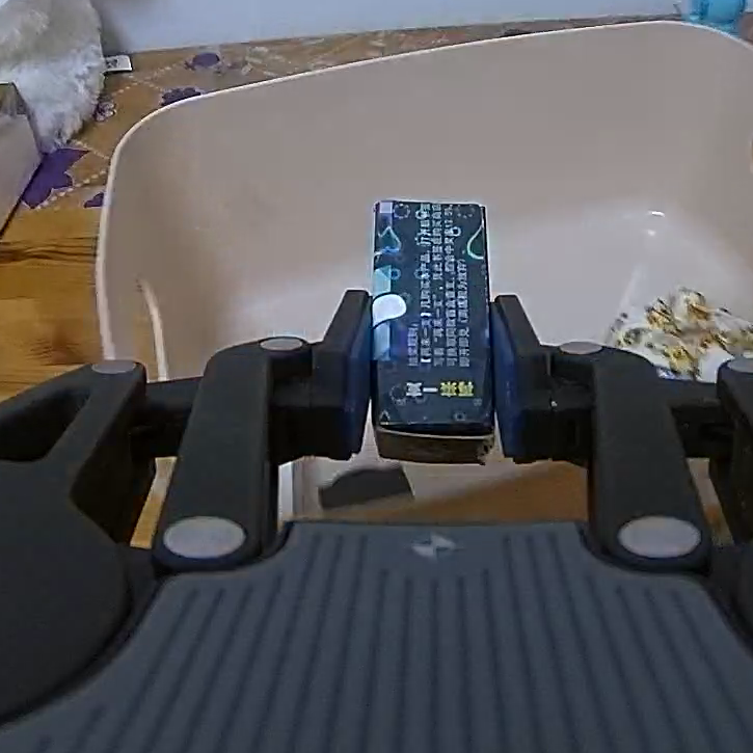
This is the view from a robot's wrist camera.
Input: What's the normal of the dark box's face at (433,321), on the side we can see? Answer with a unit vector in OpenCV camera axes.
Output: (-0.01, -0.47, -0.88)
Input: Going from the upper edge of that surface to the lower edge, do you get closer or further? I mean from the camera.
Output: Closer
